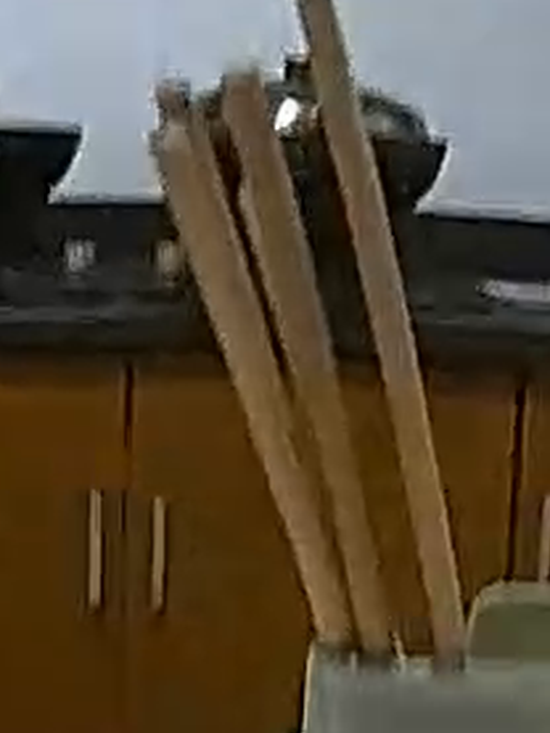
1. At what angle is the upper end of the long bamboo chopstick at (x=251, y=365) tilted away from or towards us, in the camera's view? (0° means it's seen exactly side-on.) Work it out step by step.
Ends: upper (x=157, y=87); lower (x=339, y=647)
Axis, lower to upper (right, down, forward): x=-0.26, y=-0.86, z=-0.44
Result: 27 degrees towards us
